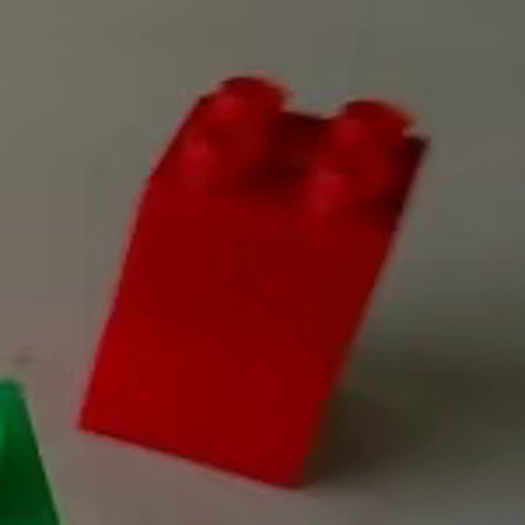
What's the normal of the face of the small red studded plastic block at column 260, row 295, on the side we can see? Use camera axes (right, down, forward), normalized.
x=0.00, y=0.34, z=-0.94
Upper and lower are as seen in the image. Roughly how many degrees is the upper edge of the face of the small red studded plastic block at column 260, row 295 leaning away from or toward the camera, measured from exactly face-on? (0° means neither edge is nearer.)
Toward by 21°
